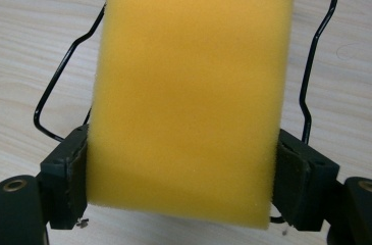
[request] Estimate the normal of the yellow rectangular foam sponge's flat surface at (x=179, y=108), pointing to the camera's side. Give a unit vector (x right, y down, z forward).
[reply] [0.10, 0.01, -1.00]
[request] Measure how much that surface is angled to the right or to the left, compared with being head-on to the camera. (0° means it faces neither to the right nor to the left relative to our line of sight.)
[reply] 4° right
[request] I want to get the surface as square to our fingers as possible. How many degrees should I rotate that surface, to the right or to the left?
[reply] Turn it 3° right
